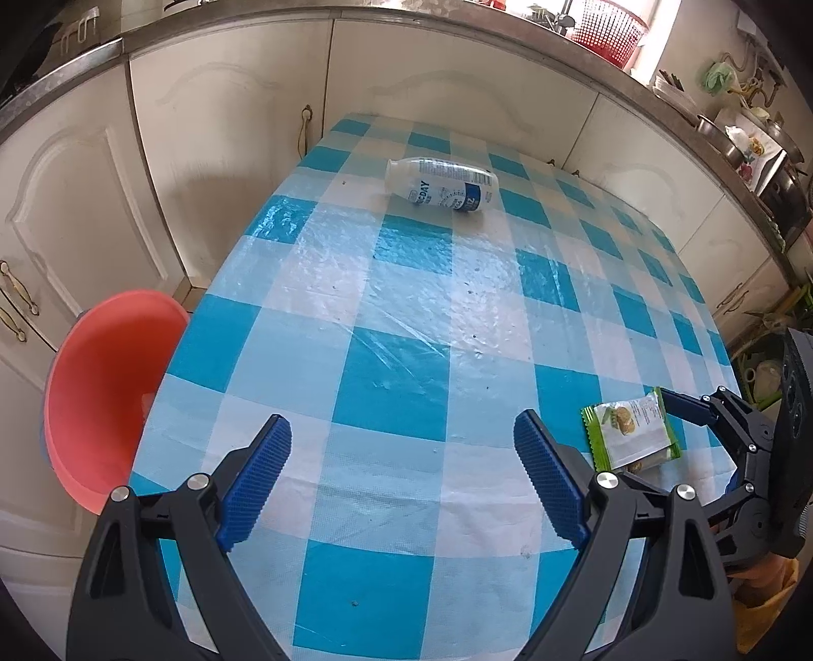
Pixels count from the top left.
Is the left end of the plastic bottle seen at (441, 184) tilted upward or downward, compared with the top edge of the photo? Up
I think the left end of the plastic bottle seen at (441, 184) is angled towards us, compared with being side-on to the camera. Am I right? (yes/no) Yes
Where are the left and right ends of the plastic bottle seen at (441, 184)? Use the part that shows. (385, 175) and (496, 197)
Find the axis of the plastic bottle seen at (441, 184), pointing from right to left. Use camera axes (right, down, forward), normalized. x=-0.98, y=-0.09, z=-0.16
